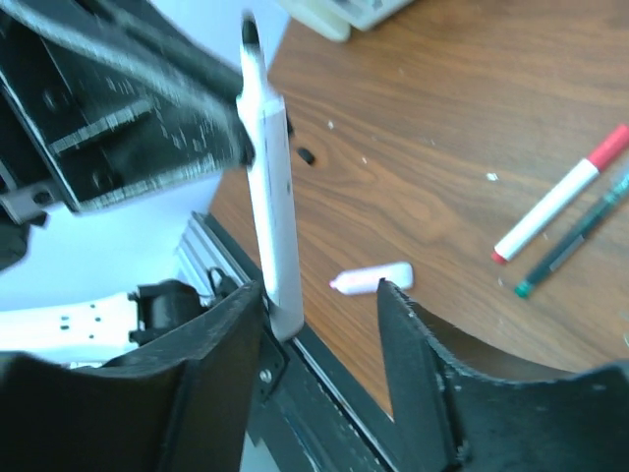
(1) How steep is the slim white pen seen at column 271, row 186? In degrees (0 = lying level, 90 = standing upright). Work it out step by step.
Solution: Ends: upper column 249, row 16; lower column 291, row 339
Axis, lower to upper (right, down, forward): (-0.06, -0.83, -0.55)
Up: (-0.73, -0.21, -0.65)
Result: 35°.
